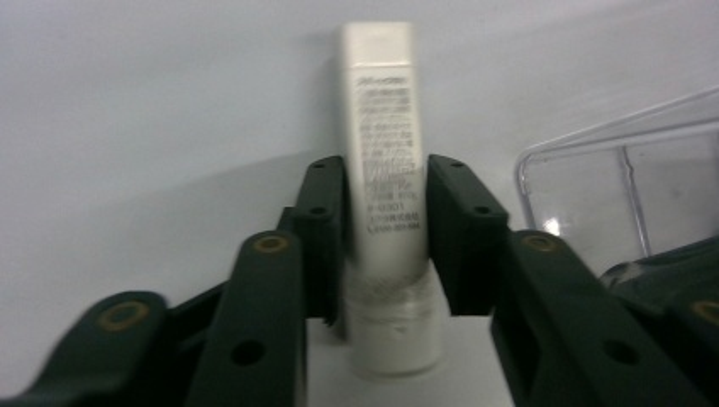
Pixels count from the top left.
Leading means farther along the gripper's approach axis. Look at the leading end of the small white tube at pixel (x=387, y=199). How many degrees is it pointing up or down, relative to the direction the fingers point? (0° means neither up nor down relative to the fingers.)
73 degrees up
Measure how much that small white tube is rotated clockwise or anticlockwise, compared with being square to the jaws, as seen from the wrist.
3 degrees anticlockwise
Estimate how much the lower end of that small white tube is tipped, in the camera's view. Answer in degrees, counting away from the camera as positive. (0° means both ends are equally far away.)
1
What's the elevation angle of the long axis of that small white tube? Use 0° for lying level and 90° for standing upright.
0 degrees
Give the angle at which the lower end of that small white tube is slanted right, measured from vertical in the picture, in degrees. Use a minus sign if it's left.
3
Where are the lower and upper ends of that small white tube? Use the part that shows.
(x=395, y=376) and (x=379, y=20)
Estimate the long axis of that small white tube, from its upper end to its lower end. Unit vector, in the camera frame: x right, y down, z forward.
x=0.05, y=1.00, z=0.03
